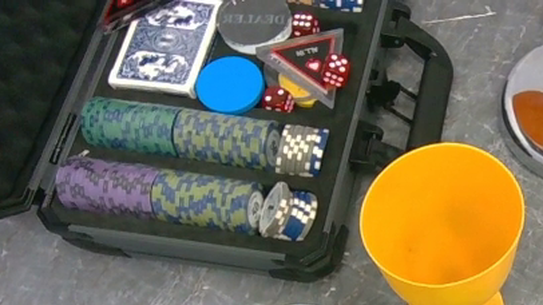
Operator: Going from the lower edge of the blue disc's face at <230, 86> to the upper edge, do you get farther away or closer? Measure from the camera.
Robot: farther away
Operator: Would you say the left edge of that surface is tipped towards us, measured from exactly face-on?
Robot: no
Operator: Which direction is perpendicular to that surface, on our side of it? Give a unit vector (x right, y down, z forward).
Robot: (-0.28, -0.51, -0.81)
